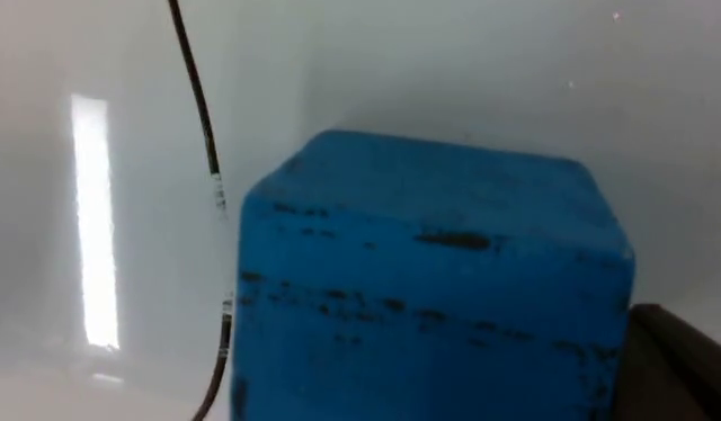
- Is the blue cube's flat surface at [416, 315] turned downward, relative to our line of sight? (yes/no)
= Yes.
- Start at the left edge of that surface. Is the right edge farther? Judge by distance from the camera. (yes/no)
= No.
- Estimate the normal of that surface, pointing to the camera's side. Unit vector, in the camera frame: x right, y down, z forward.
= x=-0.23, y=0.23, z=-0.95
